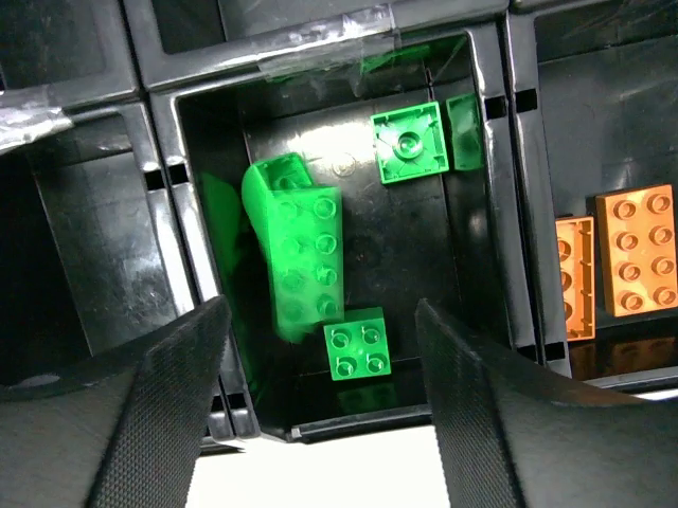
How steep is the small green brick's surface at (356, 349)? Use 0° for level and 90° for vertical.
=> 8°
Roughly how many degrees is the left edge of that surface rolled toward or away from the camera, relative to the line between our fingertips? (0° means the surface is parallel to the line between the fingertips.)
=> Away by 3°
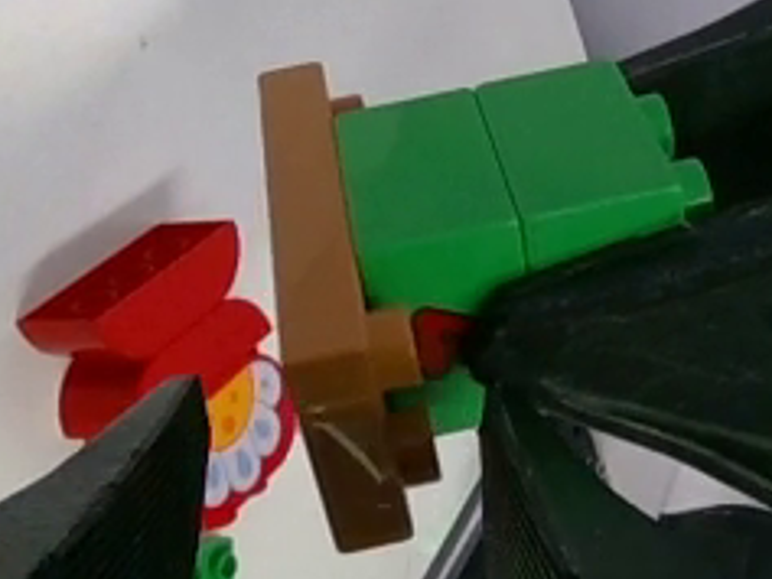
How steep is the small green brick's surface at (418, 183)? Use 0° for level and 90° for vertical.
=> 75°
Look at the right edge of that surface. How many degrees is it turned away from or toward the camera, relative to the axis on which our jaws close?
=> Toward by 8°
